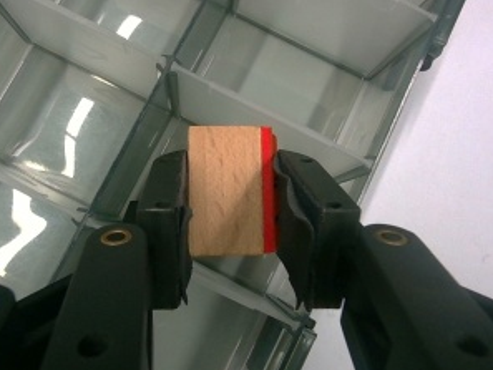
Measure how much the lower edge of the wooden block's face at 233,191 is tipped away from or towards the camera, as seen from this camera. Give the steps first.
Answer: Normal (right, down, forward): x=0.14, y=-0.08, z=-0.99
Result: 4° towards the camera
